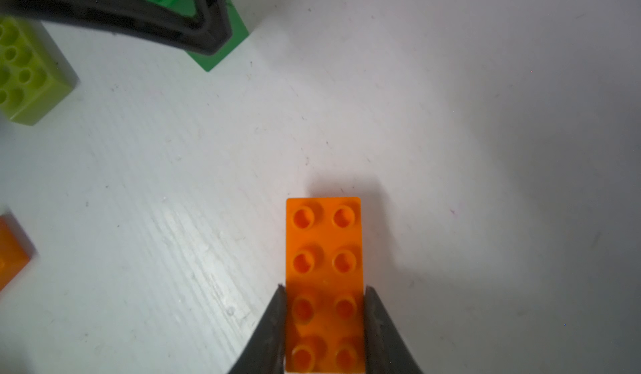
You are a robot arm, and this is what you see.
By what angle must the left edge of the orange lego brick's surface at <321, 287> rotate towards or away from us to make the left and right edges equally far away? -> 0°.
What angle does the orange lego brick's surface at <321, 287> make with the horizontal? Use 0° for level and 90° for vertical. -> 8°.
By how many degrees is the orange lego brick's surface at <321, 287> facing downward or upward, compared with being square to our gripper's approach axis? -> Up by 40°.
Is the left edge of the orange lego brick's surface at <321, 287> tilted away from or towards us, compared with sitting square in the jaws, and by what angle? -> 0°.
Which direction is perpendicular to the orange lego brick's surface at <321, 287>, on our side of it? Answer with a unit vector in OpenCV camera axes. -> [0.00, -0.18, -0.98]
